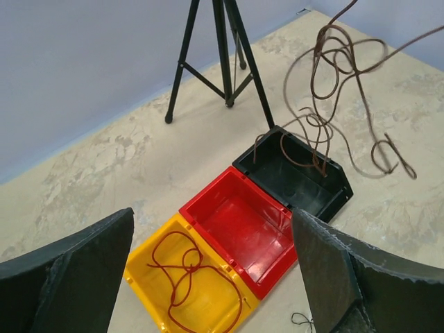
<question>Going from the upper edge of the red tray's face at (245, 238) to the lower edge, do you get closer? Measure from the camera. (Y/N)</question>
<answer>Y</answer>
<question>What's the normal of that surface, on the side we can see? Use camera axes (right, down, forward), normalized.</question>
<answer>x=-0.12, y=-0.52, z=-0.84</answer>
